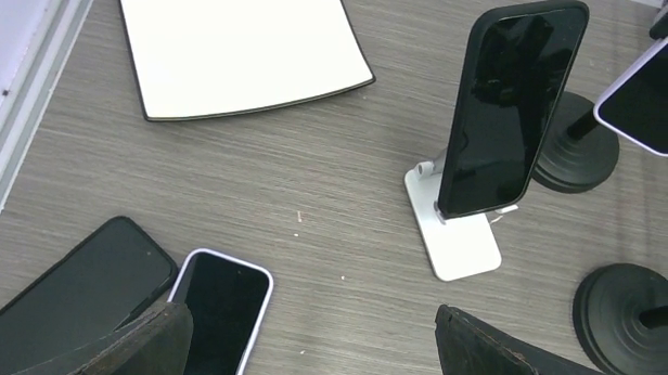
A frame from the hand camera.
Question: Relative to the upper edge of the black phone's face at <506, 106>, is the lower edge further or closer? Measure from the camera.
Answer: Further

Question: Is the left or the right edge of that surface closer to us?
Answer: Left

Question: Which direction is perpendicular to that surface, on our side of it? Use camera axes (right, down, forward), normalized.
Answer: (0.27, 0.57, -0.78)

